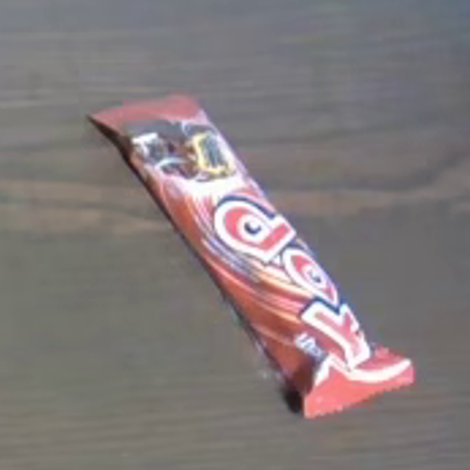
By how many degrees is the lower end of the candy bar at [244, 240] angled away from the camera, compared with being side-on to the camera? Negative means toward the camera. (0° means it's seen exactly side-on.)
-24

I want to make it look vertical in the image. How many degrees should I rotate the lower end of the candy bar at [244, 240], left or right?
Turn it 35 degrees left.

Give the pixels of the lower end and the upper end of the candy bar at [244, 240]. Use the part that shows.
[359, 405] and [135, 84]

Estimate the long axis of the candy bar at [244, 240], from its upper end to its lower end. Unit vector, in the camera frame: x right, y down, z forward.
[0.49, 0.78, -0.40]

